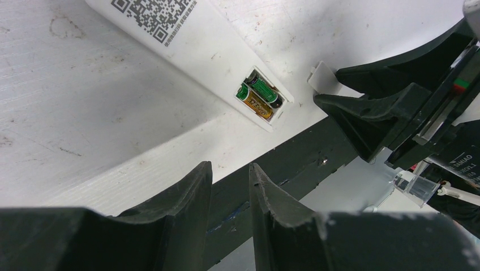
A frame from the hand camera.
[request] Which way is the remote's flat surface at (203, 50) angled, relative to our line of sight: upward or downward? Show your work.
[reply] Normal (right, down, forward): (0.61, 0.47, -0.64)
Result: Downward.
